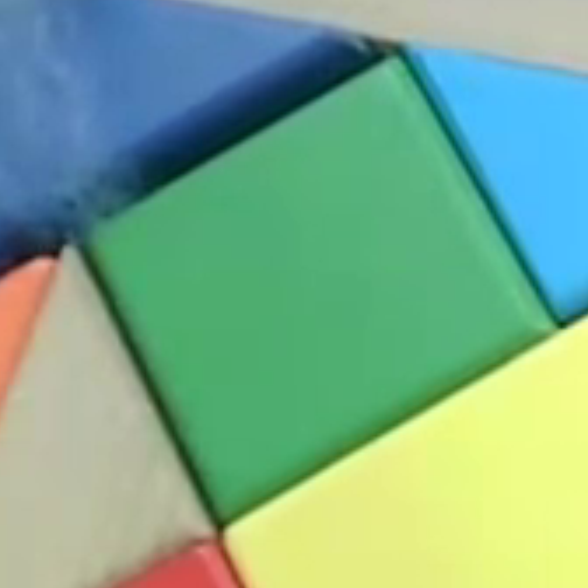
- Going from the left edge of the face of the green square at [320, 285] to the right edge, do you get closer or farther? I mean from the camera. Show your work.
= Normal (right, down, forward): x=-0.42, y=-0.38, z=-0.83
Result: Closer.
